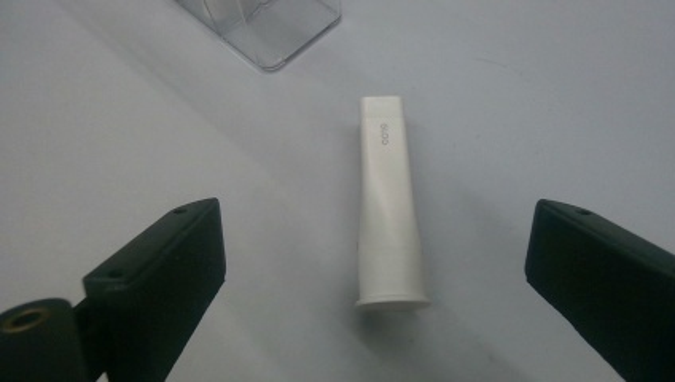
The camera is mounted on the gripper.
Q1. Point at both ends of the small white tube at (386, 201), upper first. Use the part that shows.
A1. (380, 96) and (391, 309)

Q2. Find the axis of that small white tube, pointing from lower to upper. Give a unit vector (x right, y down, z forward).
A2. x=0.02, y=-0.90, z=0.44

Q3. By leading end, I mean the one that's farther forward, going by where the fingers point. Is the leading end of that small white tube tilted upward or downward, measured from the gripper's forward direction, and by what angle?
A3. up by 46°

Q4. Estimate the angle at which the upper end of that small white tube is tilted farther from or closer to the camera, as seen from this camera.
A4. farther by 27°

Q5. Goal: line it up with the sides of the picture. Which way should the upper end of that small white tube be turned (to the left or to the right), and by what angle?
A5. turn it right by 3°

